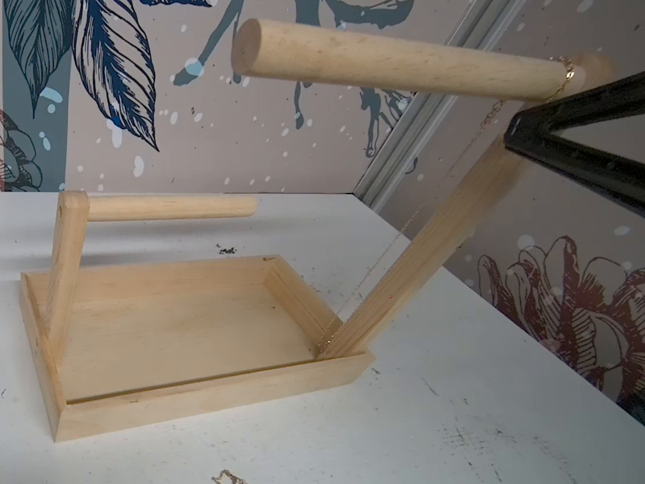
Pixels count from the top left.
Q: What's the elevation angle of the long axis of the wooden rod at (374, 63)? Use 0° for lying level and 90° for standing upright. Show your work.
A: Ends: left (231, 47); right (563, 83)
Axis, right to left (right, down, forward): (-0.66, 0.00, -0.75)
Up: (0.45, -0.80, -0.40)
Result: 0 degrees.
